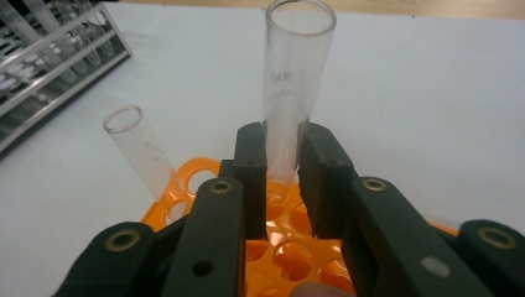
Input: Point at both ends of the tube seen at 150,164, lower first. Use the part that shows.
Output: 180,216 and 119,109
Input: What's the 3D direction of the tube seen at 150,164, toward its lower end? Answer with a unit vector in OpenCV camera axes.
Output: (0.03, 0.65, 0.76)
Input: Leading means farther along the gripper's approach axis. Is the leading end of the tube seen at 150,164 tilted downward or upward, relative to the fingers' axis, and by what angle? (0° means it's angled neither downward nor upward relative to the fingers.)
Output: 58° down.
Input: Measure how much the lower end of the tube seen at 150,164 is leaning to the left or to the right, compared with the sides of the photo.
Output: 30° right.
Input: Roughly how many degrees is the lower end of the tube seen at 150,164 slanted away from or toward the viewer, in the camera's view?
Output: 49° away.
